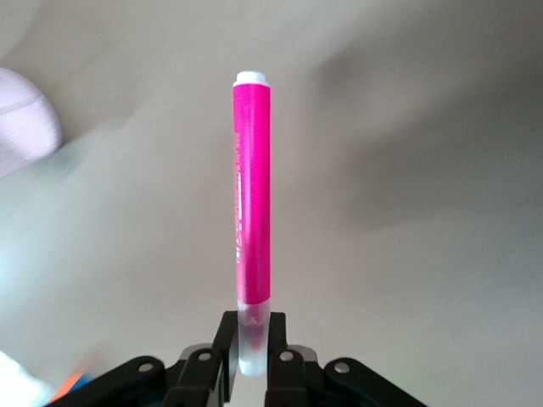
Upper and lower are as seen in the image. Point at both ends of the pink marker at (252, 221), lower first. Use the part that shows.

(254, 376) and (251, 71)

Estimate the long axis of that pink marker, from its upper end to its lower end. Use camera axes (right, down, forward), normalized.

x=-0.01, y=0.96, z=0.29

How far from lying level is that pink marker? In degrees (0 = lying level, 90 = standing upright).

17 degrees

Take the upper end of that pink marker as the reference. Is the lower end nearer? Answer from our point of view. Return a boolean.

false

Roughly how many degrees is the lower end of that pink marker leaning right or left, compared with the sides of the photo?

1 degree right

